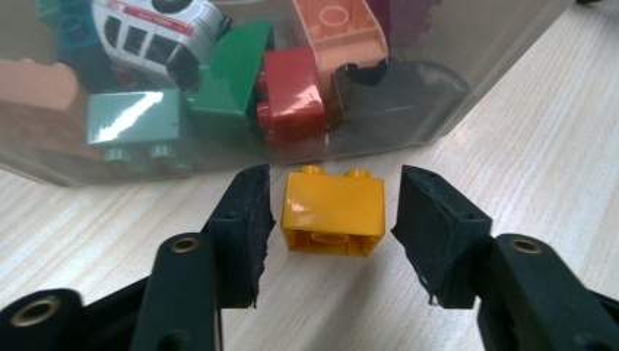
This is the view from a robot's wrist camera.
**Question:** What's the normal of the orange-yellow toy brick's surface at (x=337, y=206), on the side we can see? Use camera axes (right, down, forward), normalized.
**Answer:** (-0.03, -0.43, -0.90)

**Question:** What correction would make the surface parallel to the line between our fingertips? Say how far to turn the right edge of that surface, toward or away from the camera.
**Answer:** turn it away from the camera by 2°

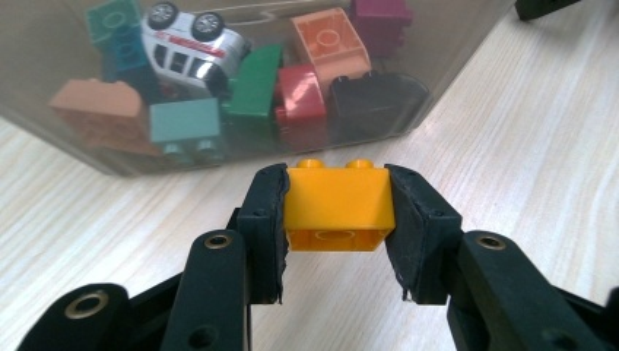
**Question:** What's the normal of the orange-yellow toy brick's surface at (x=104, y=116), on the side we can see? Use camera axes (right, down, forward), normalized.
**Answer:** (0.13, 0.92, -0.36)

